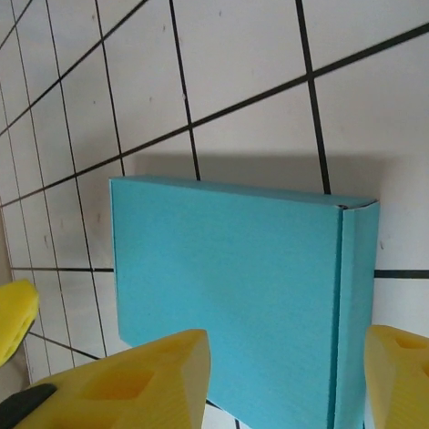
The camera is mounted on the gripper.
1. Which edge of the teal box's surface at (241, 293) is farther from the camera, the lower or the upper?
Lower.
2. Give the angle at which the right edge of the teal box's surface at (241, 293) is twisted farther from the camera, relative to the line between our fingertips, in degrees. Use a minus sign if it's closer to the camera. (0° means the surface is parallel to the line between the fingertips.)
-39
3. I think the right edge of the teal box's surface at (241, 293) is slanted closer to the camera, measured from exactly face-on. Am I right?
Yes.
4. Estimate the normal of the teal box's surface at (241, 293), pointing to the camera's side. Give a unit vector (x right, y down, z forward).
[-0.76, 0.13, -0.64]
